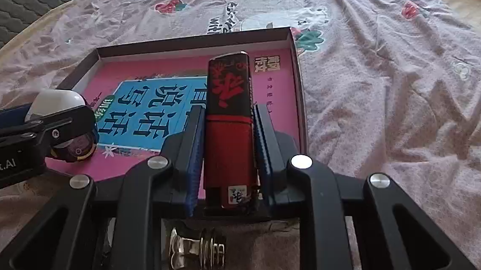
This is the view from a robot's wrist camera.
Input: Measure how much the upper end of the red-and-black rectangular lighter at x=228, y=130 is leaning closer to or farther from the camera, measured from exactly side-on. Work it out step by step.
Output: Ends: upper x=227, y=52; lower x=230, y=208
Axis, lower to upper (right, down, forward): x=-0.04, y=-0.92, z=0.39
Result: 27° farther
